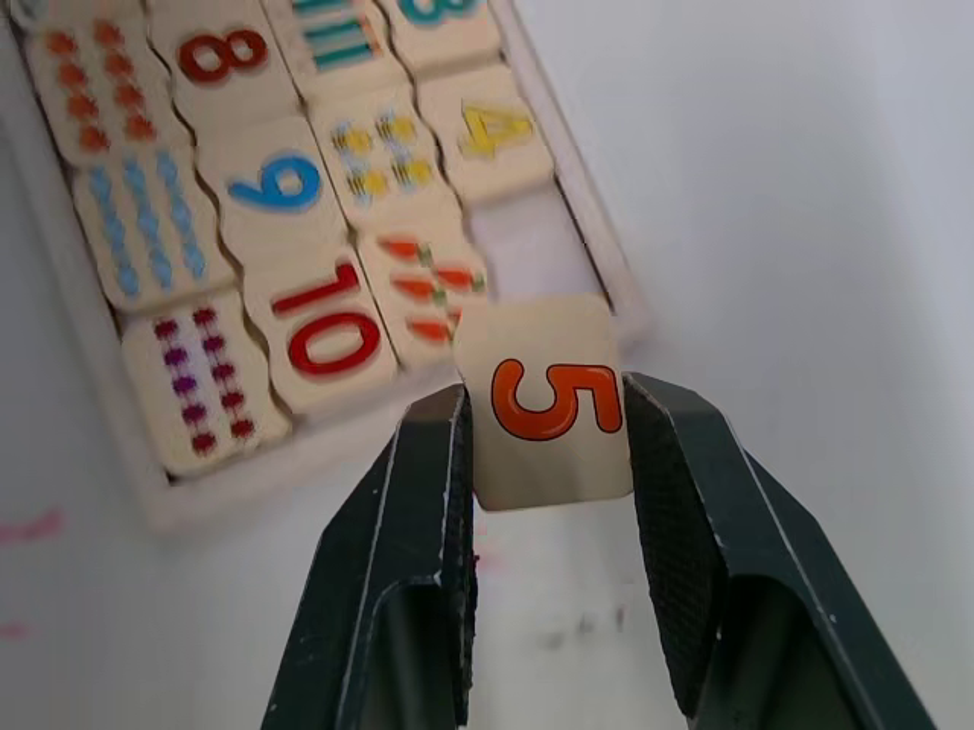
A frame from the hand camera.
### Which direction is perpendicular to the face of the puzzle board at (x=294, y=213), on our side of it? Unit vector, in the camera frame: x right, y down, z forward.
x=0.16, y=-0.14, z=-0.98

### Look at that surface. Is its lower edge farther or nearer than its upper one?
nearer

